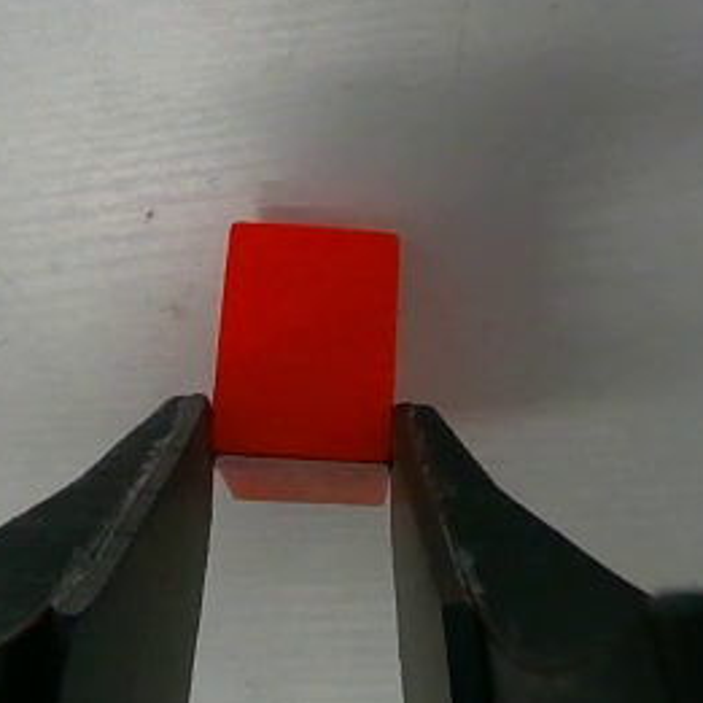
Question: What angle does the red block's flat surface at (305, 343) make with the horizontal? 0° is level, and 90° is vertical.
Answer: 37 deg

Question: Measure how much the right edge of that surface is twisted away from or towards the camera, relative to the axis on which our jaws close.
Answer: 0 deg

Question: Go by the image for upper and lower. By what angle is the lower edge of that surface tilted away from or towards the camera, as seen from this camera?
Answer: towards by 10 deg

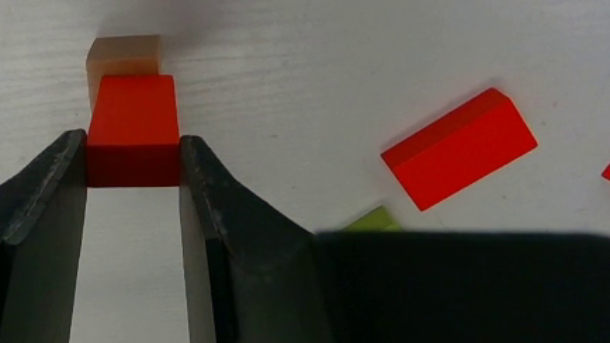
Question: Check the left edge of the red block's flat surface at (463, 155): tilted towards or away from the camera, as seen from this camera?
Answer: towards

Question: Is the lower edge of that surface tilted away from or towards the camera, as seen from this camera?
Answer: away

